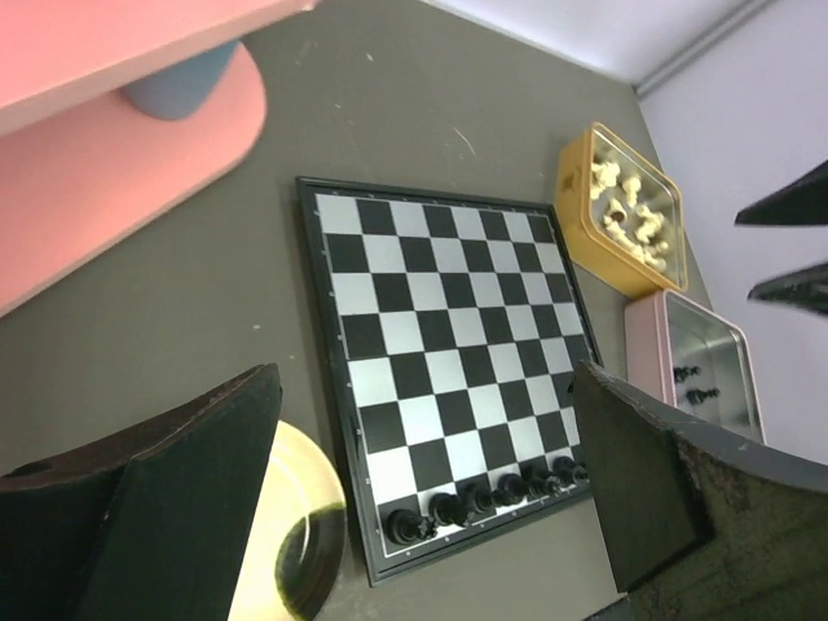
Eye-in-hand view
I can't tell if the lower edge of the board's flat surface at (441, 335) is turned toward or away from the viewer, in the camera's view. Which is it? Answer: toward
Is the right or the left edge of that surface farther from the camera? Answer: right
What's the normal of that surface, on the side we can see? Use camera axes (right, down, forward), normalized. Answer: (0.52, -0.32, -0.79)
